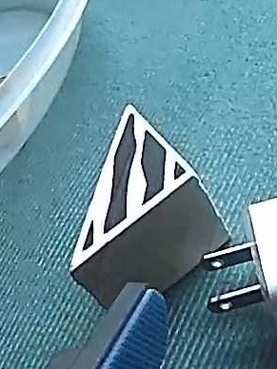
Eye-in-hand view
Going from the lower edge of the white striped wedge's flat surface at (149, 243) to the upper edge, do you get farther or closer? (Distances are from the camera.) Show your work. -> Normal (right, down, forward): [0.43, 0.50, -0.75]
Result: closer
